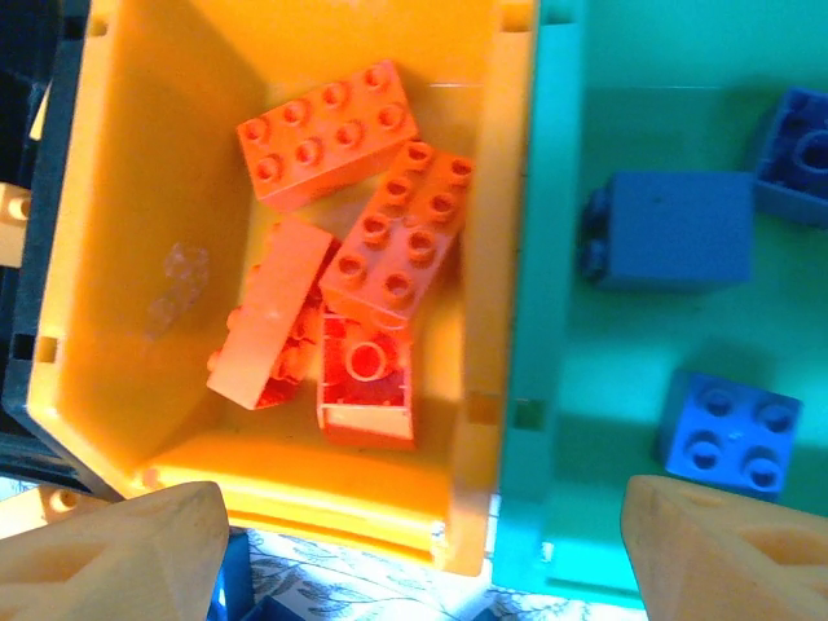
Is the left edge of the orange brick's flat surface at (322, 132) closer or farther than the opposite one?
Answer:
Farther
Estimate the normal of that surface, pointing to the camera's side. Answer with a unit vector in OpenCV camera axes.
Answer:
(-0.19, -0.07, -0.98)
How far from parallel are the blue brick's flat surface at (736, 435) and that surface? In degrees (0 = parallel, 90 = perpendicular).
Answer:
2 degrees
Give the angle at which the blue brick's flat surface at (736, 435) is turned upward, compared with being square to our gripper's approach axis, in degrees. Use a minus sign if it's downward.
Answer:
30
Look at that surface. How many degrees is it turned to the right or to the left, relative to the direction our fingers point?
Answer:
14 degrees left
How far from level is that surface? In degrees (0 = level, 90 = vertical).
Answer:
2 degrees
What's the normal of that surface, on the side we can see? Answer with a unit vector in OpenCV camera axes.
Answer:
(-0.22, -0.08, -0.97)
